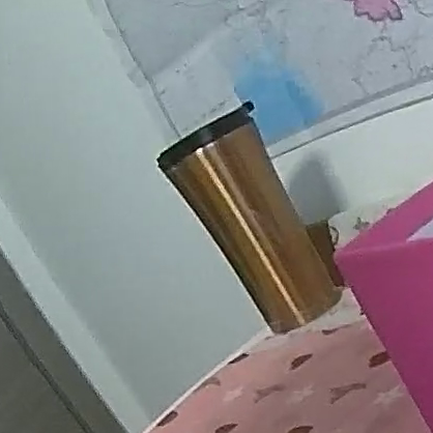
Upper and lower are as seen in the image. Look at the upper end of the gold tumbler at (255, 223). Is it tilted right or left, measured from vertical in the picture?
left
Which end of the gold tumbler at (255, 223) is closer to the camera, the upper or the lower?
the upper end
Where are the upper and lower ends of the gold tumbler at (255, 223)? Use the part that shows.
(197, 129) and (313, 321)
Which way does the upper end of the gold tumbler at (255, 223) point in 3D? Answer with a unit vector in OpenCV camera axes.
x=-0.53, y=-0.84, z=-0.11
